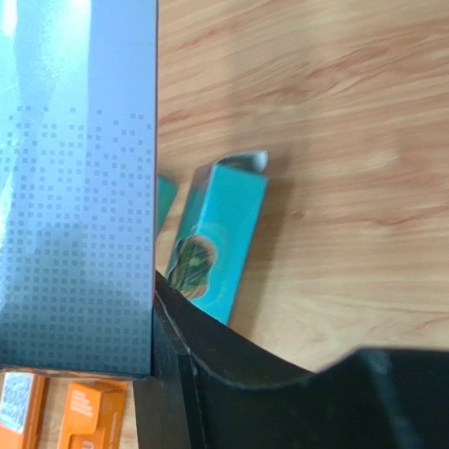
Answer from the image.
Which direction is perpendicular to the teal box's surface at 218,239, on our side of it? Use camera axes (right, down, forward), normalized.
x=0.20, y=-0.03, z=-0.98
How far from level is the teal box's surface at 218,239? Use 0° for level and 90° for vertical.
38°
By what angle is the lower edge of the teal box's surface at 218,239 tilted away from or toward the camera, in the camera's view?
0°
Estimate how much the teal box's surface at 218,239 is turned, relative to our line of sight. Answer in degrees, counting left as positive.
-11
